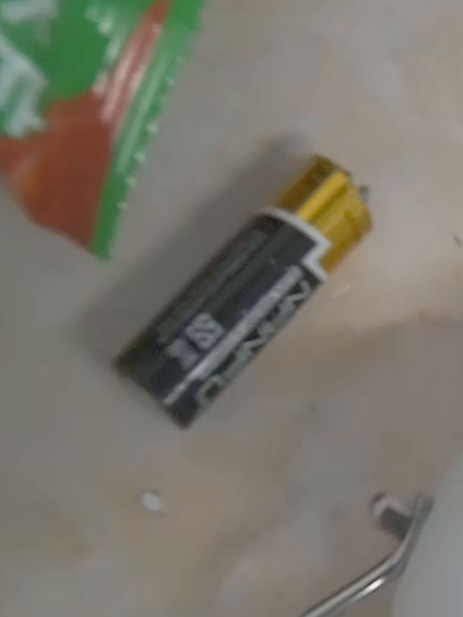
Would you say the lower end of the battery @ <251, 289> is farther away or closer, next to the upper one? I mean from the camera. closer
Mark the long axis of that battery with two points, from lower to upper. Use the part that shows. <146, 395> and <356, 183>
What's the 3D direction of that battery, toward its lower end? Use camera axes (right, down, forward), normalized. (-0.70, 0.68, -0.20)
